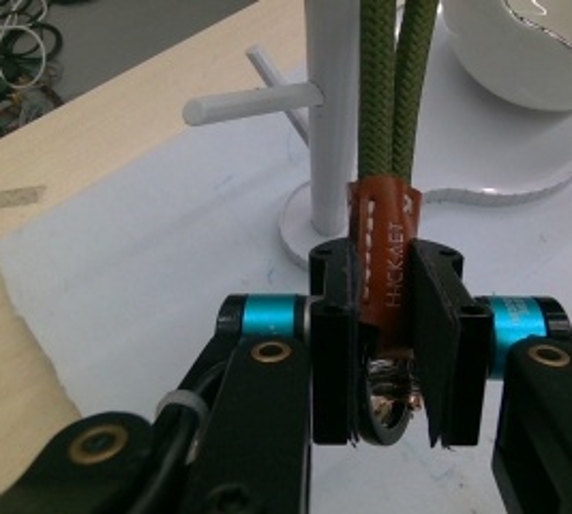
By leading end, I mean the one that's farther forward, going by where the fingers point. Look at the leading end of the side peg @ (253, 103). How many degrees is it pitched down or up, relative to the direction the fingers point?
Up by 9°.
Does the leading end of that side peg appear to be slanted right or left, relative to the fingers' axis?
Right.
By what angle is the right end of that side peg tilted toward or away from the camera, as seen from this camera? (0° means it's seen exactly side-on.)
Away by 45°.
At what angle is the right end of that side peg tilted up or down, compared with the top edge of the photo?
Up by 9°.
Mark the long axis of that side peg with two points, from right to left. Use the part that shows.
(321, 91) and (182, 114)
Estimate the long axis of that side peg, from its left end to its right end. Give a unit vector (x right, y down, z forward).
(0.67, -0.36, 0.65)
